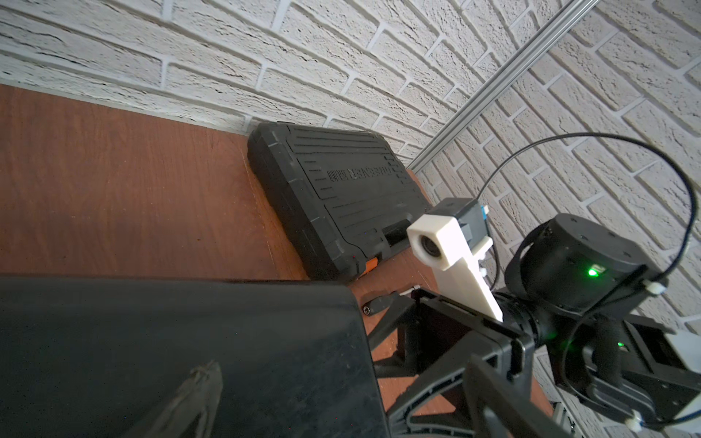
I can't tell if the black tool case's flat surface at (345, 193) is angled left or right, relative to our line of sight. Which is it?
right

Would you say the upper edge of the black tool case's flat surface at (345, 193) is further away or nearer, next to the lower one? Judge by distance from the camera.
further away

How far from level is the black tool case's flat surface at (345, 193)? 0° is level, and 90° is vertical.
1 deg

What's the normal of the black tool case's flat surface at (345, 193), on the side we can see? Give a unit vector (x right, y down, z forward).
(0.56, -0.55, -0.62)

